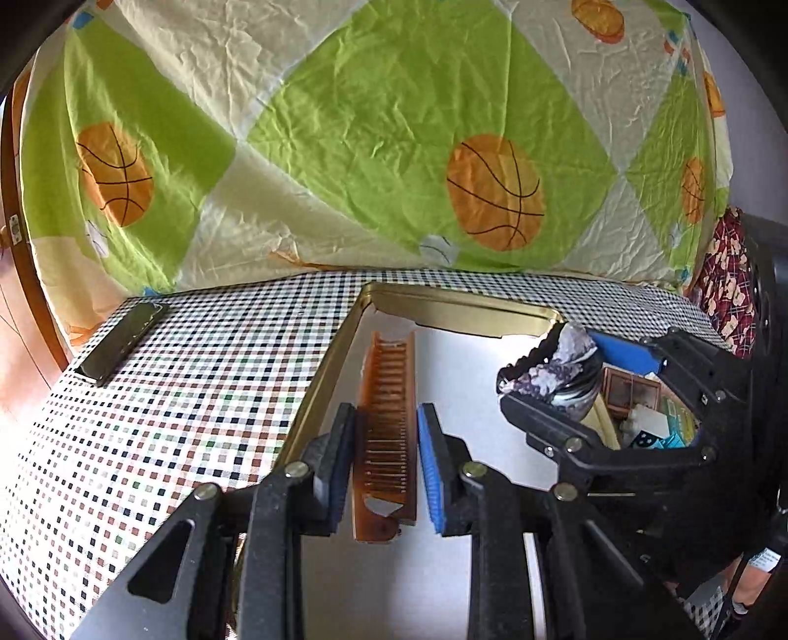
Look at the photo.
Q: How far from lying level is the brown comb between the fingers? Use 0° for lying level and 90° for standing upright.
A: 11 degrees
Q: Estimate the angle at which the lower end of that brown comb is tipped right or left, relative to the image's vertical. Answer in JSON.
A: {"direction": "left", "degrees": 3}
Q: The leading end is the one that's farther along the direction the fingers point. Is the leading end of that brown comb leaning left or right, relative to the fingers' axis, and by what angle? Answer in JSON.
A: {"direction": "right", "degrees": 3}
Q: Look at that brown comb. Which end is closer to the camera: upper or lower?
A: lower
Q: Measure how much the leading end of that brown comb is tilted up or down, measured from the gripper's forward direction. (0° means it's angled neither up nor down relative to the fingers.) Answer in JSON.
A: {"direction": "up", "degrees": 33}
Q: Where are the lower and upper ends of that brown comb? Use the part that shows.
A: 381,542 and 391,332
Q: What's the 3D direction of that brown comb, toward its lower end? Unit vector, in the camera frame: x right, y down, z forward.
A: x=-0.02, y=0.70, z=-0.71
